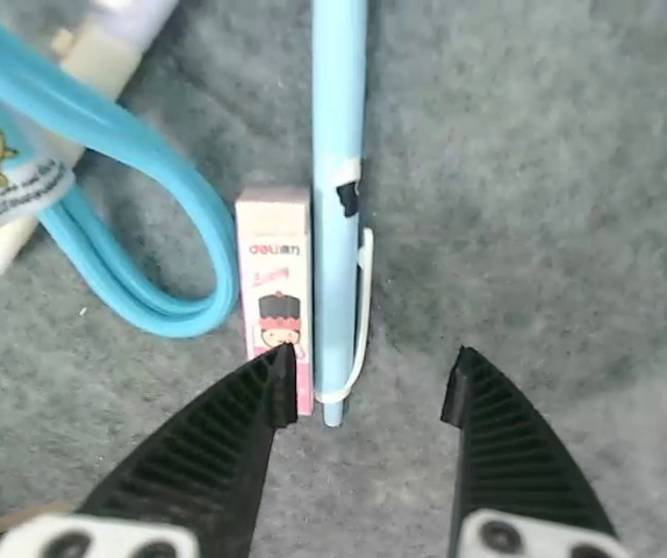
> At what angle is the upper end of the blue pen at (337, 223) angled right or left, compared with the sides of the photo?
0 degrees.
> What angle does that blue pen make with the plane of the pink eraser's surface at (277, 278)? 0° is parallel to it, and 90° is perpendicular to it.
1 degree.
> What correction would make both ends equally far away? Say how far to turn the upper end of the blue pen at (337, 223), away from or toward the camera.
Turn it away from the camera by 21 degrees.
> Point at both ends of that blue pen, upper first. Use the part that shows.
(337, 0) and (337, 426)
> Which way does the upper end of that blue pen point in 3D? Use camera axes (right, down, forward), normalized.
(0.00, -0.91, -0.41)
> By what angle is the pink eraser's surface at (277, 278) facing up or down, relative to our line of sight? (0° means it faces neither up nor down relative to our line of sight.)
Down by 25 degrees.
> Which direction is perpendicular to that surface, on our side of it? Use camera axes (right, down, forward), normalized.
(-0.05, 0.42, -0.90)
